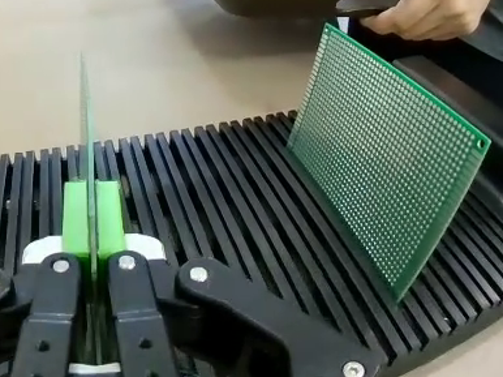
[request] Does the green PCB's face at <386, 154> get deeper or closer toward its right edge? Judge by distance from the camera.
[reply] closer
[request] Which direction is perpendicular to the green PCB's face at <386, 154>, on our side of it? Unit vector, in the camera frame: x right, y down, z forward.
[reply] x=-0.88, y=-0.02, z=-0.47
